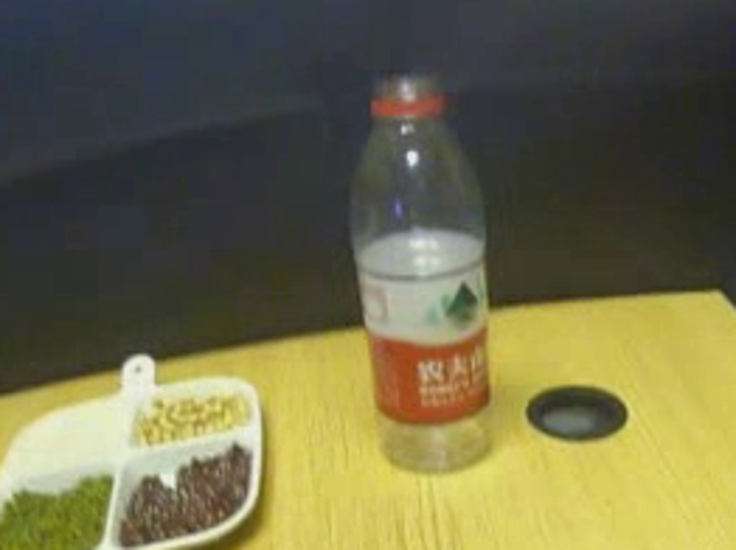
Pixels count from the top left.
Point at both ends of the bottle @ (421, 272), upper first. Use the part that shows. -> (402, 76) and (439, 470)
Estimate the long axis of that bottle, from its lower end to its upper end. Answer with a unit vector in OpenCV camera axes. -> x=-0.10, y=-0.97, z=-0.21
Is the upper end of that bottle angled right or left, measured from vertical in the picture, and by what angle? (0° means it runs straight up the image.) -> 5° left
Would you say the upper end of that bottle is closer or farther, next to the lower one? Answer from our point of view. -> Closer
